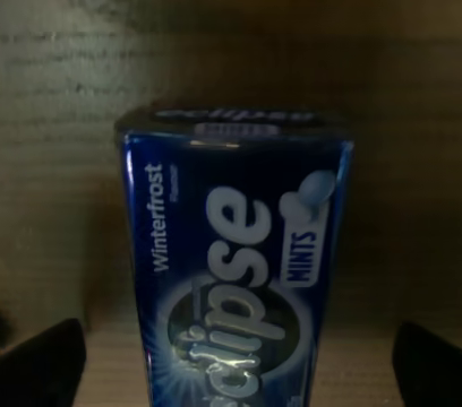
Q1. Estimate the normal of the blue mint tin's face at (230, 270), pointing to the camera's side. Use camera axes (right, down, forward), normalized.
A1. x=-0.04, y=0.42, z=-0.91

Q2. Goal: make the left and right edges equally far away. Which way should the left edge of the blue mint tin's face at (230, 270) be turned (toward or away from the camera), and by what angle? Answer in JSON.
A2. {"turn": "toward", "degrees": 3}

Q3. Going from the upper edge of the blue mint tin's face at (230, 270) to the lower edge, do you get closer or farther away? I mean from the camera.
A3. Farther away.

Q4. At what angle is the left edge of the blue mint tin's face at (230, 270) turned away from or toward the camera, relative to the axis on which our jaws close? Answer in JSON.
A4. {"direction": "none", "degrees": 0}

